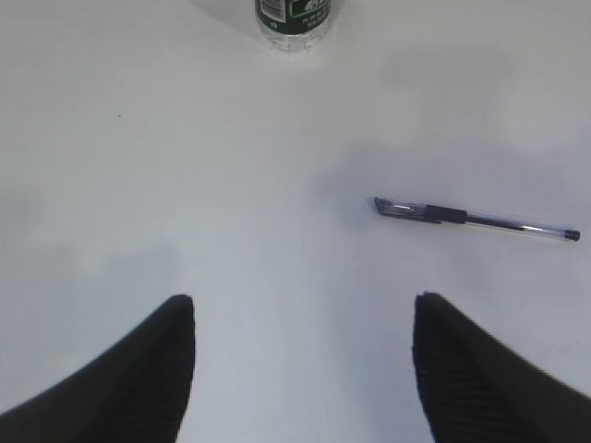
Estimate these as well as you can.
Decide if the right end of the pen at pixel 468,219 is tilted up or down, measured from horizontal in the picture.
Down.
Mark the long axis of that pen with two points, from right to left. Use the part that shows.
580,235 and 373,205
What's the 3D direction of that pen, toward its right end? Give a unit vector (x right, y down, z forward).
[0.99, 0.14, 0.02]
